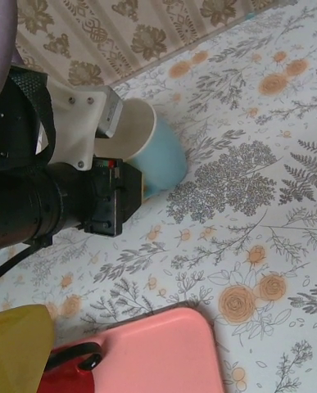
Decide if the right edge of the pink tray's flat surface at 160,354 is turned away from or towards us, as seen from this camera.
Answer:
Towards.
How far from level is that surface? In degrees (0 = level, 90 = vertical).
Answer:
1 deg.
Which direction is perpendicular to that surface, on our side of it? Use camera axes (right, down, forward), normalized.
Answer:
x=-0.48, y=-0.43, z=-0.76
